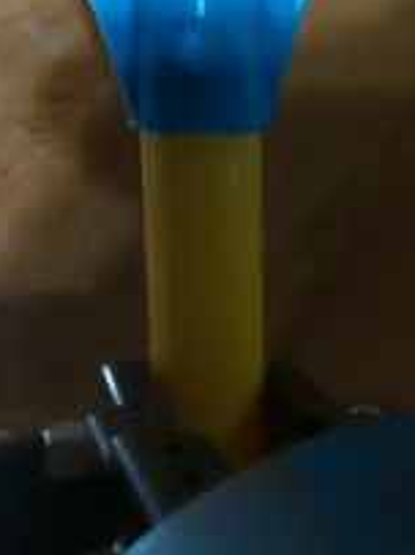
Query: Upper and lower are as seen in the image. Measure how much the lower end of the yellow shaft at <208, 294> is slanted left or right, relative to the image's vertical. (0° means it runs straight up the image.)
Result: 3° right
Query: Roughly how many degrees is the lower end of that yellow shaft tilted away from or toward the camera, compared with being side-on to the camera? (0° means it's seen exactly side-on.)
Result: 15° away
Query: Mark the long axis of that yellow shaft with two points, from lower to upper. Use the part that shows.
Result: <219, 464> and <199, 131>
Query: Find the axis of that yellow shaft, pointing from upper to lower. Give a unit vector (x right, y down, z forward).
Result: x=0.05, y=0.97, z=0.24
